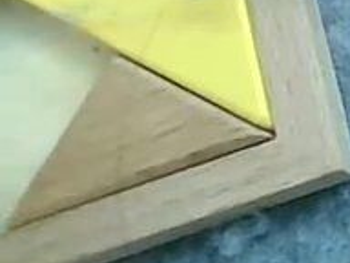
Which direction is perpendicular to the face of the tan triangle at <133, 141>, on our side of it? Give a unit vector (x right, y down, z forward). x=-0.49, y=-0.14, z=-0.86
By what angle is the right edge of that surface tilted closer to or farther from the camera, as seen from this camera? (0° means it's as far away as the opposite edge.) closer to the camera by 32 deg
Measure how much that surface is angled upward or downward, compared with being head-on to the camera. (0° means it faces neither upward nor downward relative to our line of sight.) upward by 9 deg
